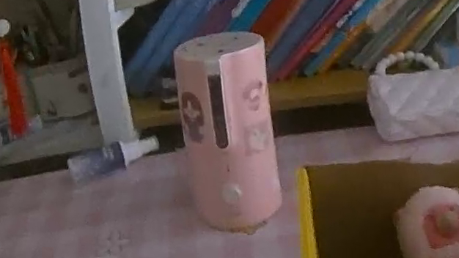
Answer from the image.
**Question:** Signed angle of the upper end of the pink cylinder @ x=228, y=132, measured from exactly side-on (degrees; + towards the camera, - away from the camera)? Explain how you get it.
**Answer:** Ends: upper x=224, y=33; lower x=239, y=231
Axis, lower to upper (right, down, forward): x=-0.08, y=-0.92, z=-0.38
Result: 24

